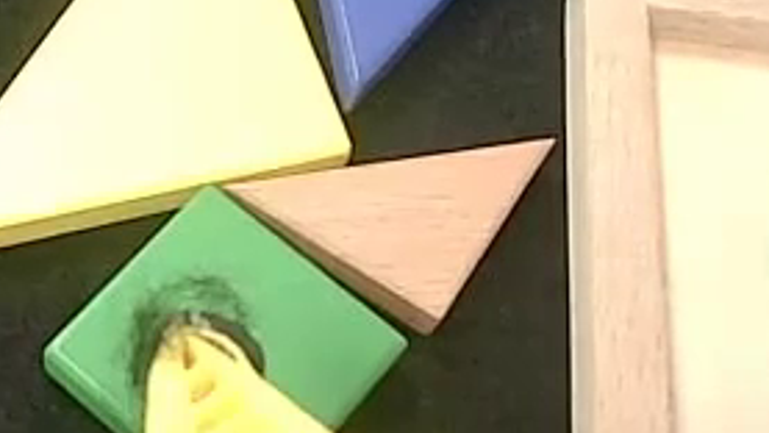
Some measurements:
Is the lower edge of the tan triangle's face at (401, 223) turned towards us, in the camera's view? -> yes
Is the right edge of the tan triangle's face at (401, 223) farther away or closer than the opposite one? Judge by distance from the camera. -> farther away
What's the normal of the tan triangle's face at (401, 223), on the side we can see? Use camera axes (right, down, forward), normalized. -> [0.31, -0.42, -0.85]
